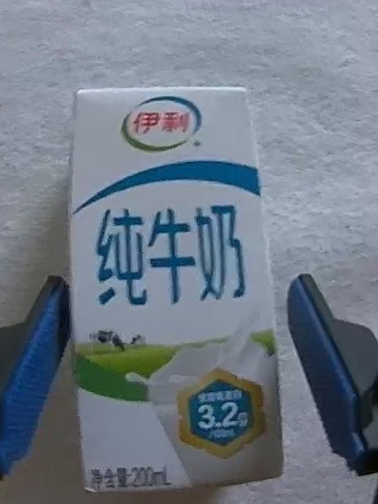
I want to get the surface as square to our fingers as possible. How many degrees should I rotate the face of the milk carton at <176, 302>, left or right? turn it left by 6°
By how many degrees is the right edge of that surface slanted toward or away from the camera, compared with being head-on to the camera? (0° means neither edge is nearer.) away by 5°
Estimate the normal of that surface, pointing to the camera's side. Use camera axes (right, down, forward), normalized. [0.12, -0.19, -0.98]
